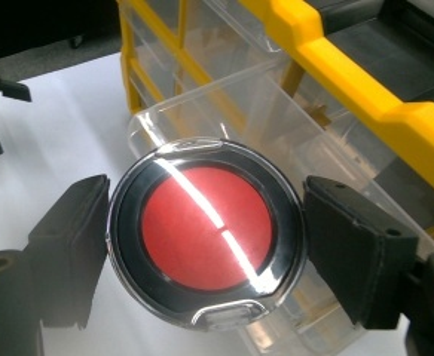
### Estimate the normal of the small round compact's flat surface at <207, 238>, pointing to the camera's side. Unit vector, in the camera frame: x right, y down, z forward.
[0.10, -0.23, -0.97]

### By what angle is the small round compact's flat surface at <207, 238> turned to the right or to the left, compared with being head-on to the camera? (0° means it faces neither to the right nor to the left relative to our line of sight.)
to the right by 4 deg

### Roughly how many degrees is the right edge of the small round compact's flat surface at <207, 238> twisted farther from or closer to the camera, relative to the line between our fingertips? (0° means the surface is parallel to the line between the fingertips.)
closer to the camera by 1 deg

